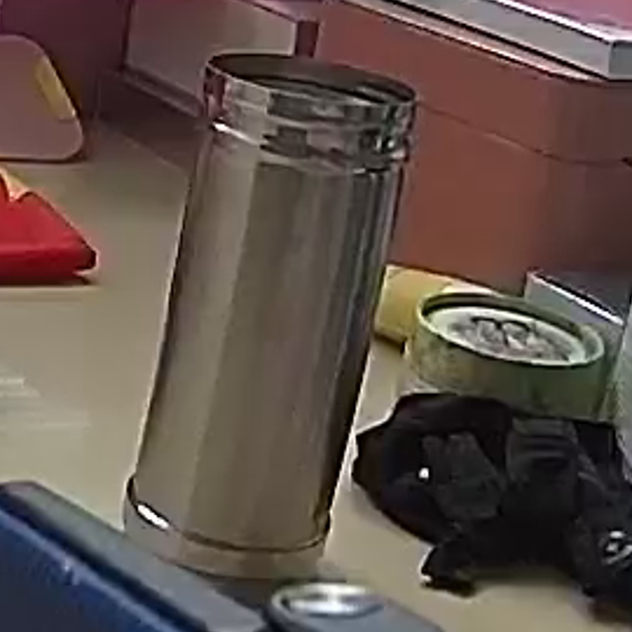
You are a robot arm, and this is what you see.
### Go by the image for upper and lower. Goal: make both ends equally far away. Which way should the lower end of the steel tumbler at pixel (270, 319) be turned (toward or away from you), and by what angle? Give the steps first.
Ends: lower (211, 575); upper (317, 60)
Axis, upper to lower (right, down, forward): [-0.20, 0.95, 0.25]
Result: turn it toward me by 15 degrees

